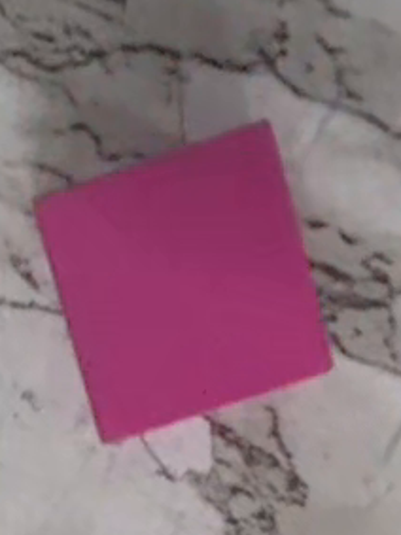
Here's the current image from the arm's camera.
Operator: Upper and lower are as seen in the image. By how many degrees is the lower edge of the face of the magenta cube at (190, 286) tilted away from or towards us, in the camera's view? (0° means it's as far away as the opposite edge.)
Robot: 3° away from us.
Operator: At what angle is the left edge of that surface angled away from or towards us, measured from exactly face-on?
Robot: 5° towards us.
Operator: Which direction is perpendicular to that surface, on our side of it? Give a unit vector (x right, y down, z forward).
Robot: [0.09, 0.04, -0.99]
